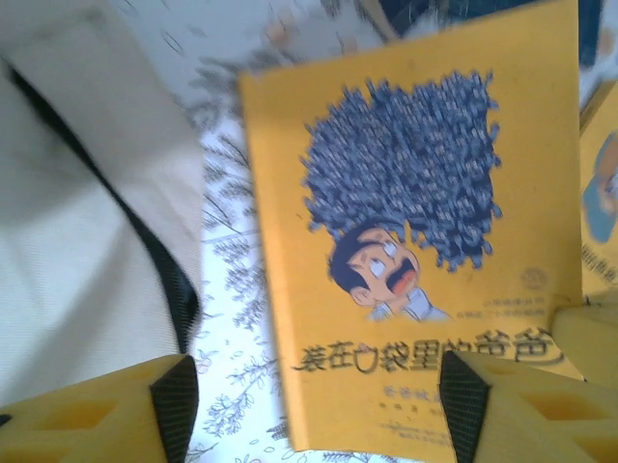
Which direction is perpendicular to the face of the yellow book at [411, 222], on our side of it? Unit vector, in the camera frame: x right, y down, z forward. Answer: x=-0.35, y=0.17, z=-0.92
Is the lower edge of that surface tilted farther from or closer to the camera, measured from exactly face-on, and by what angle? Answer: farther by 8 deg
